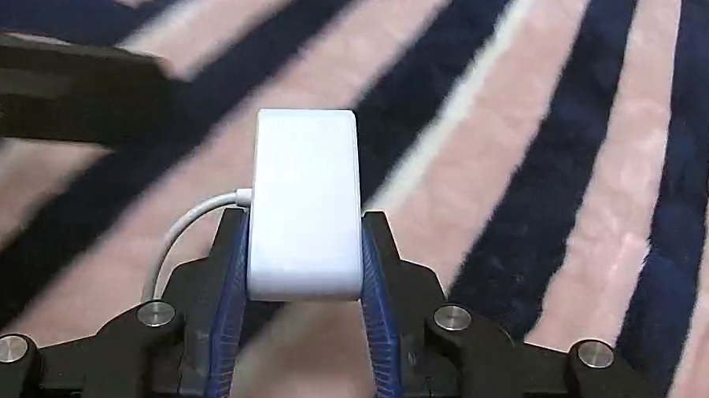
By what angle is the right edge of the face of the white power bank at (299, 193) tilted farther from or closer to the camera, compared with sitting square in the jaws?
0°
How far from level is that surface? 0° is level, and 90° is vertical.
3°
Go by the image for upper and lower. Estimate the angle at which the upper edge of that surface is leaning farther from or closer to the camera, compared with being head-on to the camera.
26° farther from the camera
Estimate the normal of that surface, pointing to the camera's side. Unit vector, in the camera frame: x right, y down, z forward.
(0.12, -0.43, -0.90)
